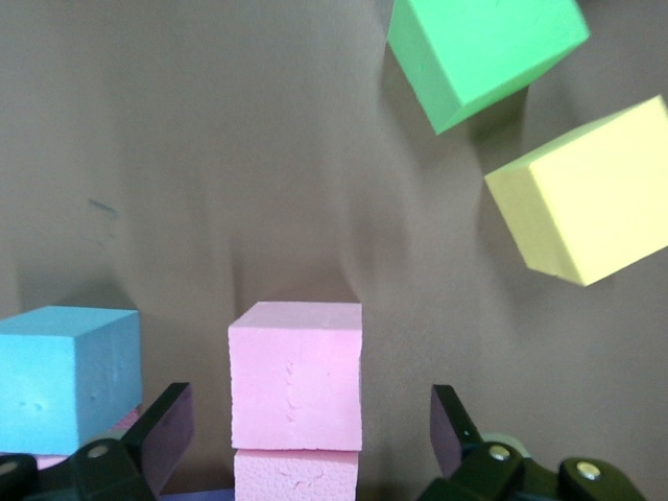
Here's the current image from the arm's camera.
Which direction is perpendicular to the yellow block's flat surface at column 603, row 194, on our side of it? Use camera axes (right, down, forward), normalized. x=-0.06, y=0.08, z=-1.00
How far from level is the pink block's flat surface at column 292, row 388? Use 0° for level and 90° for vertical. 1°
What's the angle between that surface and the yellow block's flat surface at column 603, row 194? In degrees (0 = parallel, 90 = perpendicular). 1°
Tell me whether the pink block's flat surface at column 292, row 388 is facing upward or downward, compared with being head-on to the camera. Down
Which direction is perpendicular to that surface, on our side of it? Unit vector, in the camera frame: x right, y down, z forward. x=-0.04, y=0.07, z=-1.00
